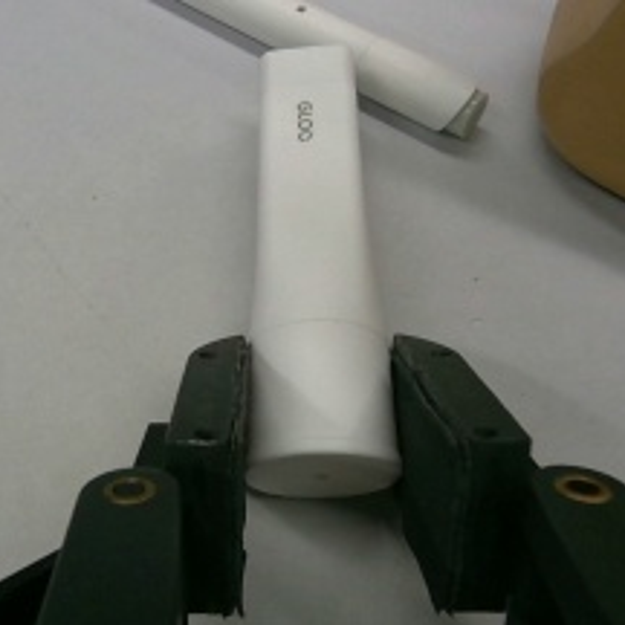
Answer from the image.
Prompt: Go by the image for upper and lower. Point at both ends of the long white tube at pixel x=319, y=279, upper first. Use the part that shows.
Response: x=319, y=47 and x=318, y=496

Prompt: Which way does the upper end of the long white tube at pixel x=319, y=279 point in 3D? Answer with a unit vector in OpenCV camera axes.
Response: x=0.01, y=-0.83, z=0.55

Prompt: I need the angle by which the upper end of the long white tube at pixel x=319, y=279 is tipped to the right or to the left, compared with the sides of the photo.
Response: 0°

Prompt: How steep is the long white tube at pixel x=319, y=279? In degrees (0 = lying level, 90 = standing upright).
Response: 4°

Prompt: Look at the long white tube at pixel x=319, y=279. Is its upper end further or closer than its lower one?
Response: further

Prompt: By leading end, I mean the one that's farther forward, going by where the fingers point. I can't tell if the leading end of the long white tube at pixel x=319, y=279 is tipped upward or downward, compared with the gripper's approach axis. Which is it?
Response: up

